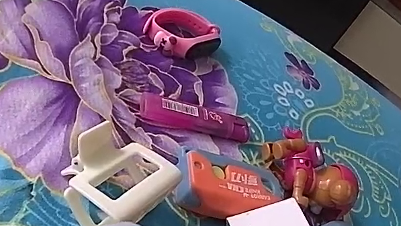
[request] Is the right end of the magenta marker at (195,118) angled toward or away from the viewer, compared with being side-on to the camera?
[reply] Away
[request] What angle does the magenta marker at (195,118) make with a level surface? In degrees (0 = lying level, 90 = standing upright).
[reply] 2 deg
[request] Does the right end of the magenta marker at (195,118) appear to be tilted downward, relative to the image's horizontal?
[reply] Yes
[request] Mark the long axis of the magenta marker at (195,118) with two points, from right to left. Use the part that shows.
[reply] (251,131) and (139,105)
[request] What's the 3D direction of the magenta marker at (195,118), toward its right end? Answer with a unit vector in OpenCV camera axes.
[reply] [0.88, 0.20, 0.43]
